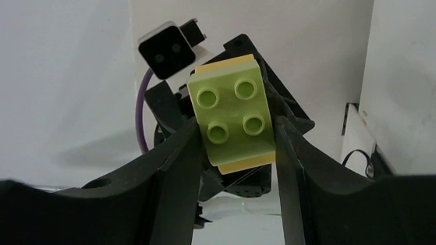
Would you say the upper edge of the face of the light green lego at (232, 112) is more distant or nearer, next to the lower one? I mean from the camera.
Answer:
nearer
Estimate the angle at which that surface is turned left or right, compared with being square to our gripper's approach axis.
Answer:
right by 1°
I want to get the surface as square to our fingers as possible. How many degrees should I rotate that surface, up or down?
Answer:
turn it down by 41°
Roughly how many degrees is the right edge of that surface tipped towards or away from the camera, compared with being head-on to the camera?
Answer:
towards by 3°
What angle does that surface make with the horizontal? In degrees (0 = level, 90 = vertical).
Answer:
86°
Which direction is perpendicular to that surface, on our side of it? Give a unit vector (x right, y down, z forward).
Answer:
[-0.09, 0.29, -0.95]
